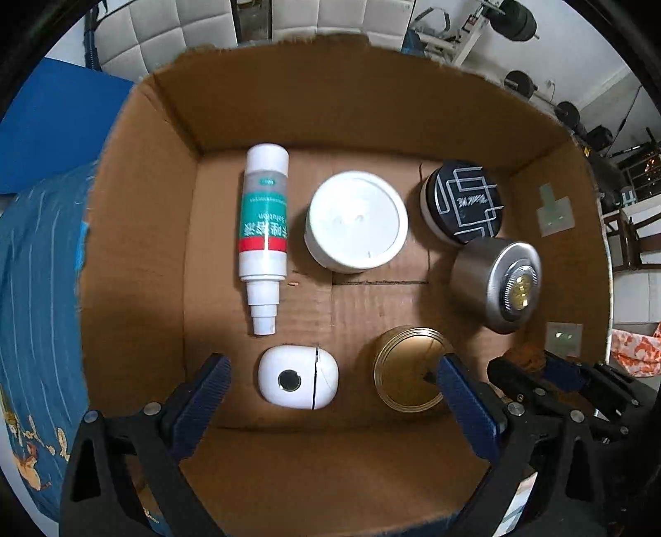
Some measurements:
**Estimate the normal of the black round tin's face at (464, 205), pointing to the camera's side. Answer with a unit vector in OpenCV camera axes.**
x=0.09, y=-0.02, z=-1.00

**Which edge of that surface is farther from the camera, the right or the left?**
the right edge

